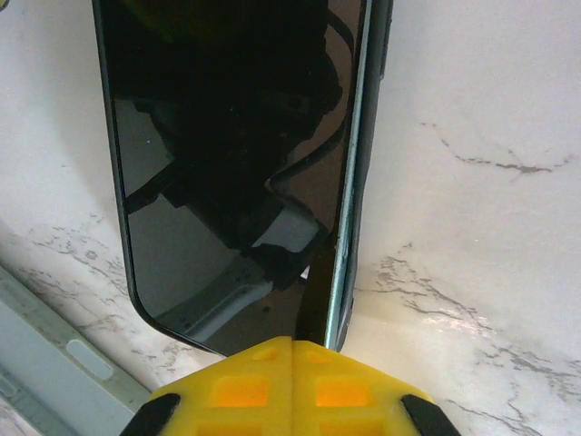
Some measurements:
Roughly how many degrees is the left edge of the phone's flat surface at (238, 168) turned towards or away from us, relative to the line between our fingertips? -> Away from us by 19°
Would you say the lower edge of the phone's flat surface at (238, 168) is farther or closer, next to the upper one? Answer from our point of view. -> Farther
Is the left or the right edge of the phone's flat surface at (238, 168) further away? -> The left edge
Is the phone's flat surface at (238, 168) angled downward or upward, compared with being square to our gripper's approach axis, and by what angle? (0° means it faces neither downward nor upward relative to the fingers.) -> Upward by 6°
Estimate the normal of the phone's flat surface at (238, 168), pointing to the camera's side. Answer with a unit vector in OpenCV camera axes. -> [-0.34, 0.29, -0.90]
